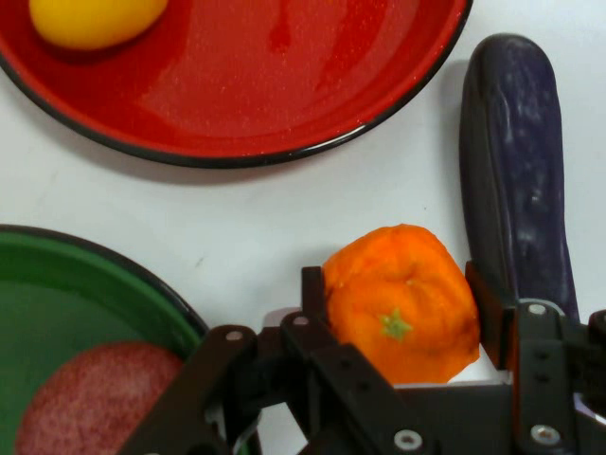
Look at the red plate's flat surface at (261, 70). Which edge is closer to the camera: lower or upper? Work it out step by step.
Normal (right, down, forward): [0.04, -0.32, -0.95]
Result: The lower edge
